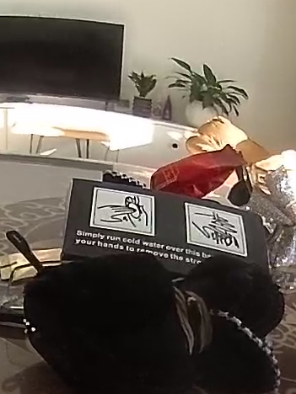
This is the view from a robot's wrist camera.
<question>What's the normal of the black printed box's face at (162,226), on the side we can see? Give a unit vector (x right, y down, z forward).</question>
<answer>(0.16, -0.75, -0.65)</answer>
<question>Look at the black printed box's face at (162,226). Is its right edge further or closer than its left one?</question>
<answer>Further.</answer>
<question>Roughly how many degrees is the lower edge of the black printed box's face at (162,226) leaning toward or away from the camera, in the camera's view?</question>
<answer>46° toward the camera.</answer>
